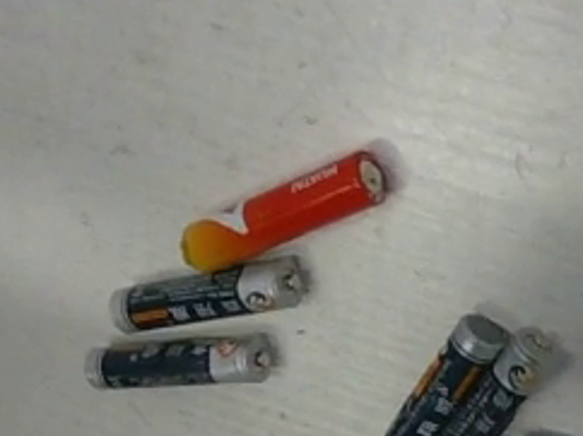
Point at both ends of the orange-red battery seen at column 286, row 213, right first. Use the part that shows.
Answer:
column 384, row 169 and column 185, row 258
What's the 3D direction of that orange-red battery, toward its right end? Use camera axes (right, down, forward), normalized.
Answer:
x=0.76, y=-0.35, z=-0.54
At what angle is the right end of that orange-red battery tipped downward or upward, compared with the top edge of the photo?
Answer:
24 degrees up
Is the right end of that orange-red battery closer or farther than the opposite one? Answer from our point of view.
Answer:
Closer
